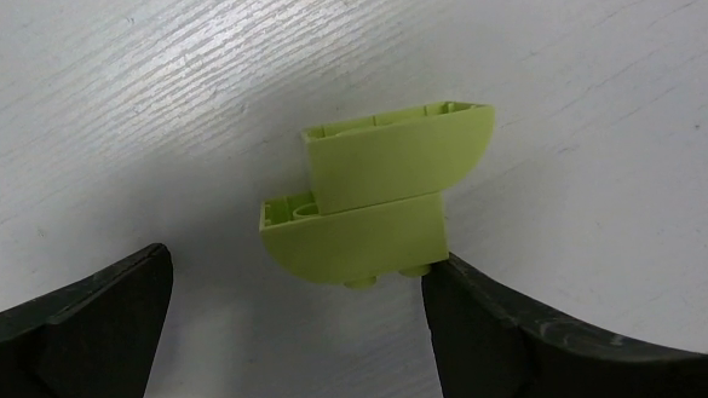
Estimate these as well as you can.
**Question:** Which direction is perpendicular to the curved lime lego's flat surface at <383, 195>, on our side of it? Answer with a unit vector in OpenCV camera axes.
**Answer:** (0.17, 0.30, -0.94)

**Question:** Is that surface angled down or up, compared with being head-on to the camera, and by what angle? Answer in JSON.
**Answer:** {"direction": "down", "degrees": 18}

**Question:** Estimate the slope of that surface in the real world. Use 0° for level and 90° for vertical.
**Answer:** 4 degrees

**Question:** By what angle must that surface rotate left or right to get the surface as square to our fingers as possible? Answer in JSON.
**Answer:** {"turn": "left", "degrees": 7}

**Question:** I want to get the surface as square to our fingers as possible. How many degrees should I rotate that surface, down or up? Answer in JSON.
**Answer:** {"turn": "down", "degrees": 33}

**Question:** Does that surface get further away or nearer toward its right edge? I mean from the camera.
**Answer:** Further away

